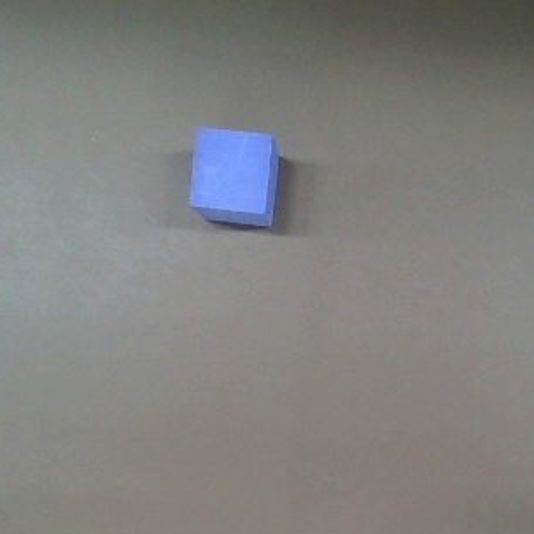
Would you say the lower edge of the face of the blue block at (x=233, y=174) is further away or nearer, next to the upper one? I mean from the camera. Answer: Nearer
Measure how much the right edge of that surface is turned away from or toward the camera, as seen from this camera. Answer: 8 degrees toward
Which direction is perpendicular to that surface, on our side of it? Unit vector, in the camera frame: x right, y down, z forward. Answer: x=-0.08, y=-0.08, z=-0.99
